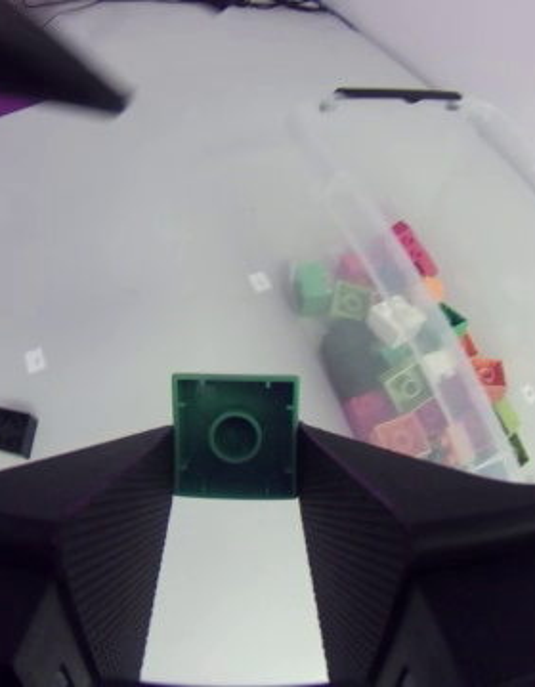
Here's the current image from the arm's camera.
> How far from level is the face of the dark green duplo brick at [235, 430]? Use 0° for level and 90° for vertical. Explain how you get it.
Normal (right, down, forward): (0.02, -0.04, -1.00)
Up: (0.16, -0.43, -0.89)
Result: 25°
